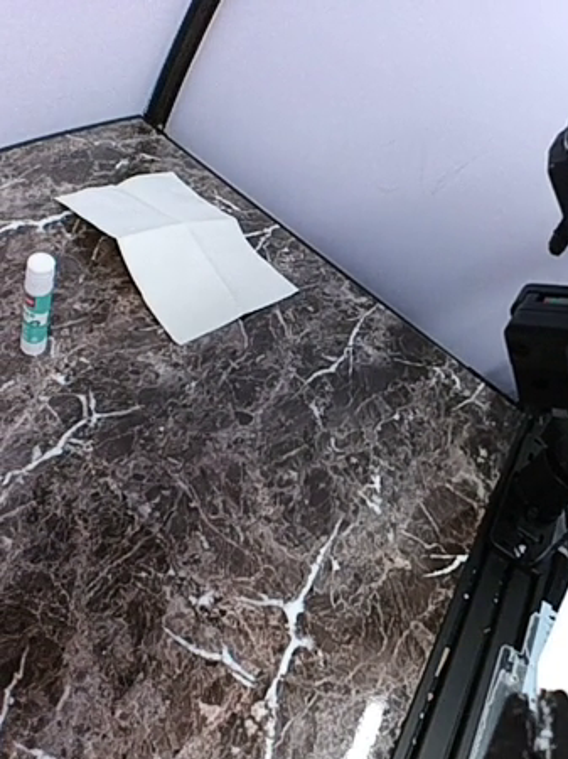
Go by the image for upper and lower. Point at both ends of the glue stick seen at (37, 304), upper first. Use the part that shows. (43, 253) and (33, 355)
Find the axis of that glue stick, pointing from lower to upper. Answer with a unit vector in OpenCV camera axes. x=0.34, y=-0.67, z=-0.66
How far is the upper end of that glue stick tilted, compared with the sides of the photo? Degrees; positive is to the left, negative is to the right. -6
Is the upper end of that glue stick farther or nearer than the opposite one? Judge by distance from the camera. Nearer
